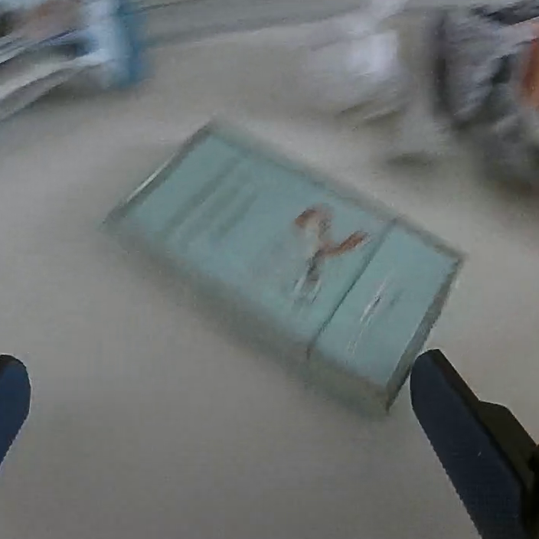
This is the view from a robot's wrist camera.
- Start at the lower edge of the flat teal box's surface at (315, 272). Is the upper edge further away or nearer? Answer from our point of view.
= further away
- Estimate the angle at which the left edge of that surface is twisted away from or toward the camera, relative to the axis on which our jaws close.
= 6 degrees away
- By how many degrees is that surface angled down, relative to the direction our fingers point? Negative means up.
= -45
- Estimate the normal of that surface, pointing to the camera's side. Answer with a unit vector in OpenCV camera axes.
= (0.02, -0.41, -0.91)
